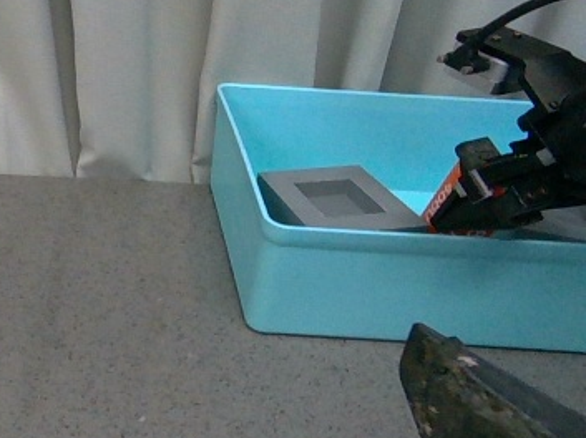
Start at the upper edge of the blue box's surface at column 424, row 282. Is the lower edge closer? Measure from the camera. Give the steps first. Normal (right, down, forward): (0.18, 0.64, -0.75)
Result: no
